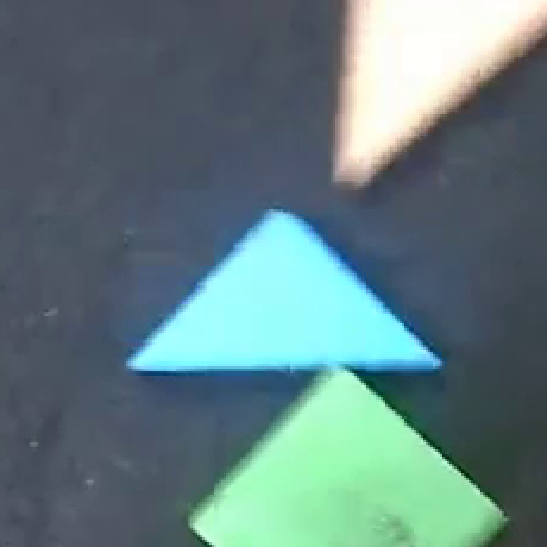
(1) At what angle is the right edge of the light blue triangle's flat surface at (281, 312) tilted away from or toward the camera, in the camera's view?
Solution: away by 2°
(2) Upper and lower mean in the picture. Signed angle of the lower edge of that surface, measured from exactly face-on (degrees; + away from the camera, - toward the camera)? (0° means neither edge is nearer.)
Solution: -1
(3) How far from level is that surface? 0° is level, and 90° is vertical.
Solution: 2°
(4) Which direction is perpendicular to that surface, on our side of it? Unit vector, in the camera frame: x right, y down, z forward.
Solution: x=0.02, y=-0.06, z=-1.00
